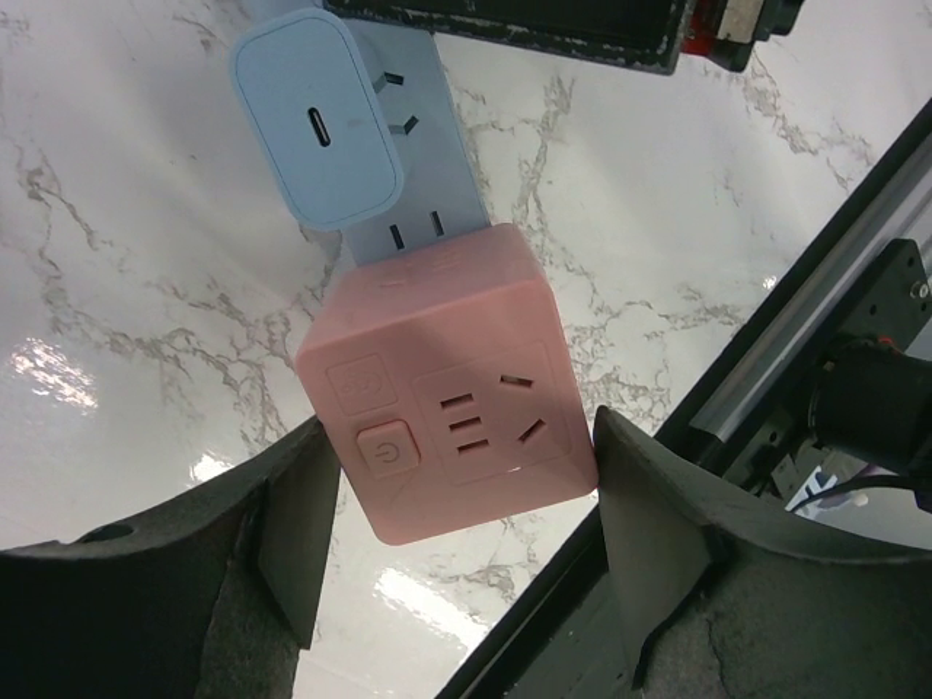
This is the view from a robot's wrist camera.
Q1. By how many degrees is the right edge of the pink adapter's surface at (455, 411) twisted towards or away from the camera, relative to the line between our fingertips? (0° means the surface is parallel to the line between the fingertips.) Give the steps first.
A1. Normal (right, down, forward): [0.08, 0.33, -0.94]
Line between the fingertips: [1.00, -0.01, -0.02]
Result: Away by 6 degrees.

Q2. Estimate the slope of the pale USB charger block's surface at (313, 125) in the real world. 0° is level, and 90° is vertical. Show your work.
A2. Normal (right, down, forward): [0.20, 0.35, -0.92]
Up: [0.44, 0.25, -0.86]
Result: 15 degrees.

